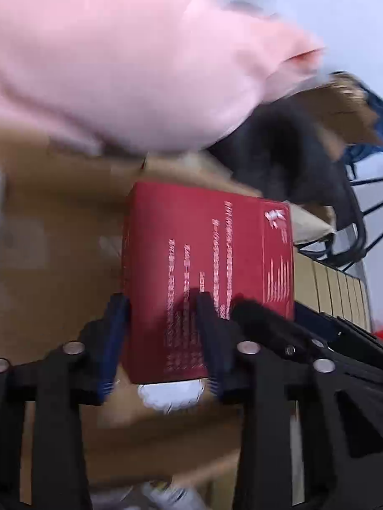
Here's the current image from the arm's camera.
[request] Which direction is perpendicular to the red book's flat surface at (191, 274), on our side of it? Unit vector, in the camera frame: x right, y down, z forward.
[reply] [0.44, -0.20, -0.88]
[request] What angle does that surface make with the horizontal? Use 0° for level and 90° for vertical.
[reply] 13 deg
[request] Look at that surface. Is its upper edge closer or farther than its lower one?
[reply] Farther
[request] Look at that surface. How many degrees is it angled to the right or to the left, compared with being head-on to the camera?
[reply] 26 deg right
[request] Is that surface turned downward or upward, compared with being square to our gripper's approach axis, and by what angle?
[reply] 32 deg up
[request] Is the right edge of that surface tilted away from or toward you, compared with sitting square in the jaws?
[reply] Away
